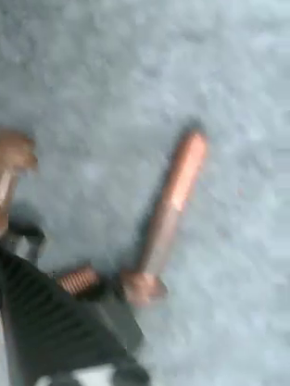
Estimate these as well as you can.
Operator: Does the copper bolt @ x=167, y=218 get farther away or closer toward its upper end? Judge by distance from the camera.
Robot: closer
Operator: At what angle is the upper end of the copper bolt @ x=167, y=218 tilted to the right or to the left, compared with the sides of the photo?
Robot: to the right by 19 degrees
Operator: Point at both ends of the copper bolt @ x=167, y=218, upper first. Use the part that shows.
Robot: x=198, y=130 and x=137, y=305
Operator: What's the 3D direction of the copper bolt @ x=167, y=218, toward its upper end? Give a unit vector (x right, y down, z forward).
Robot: [0.29, -0.94, -0.20]
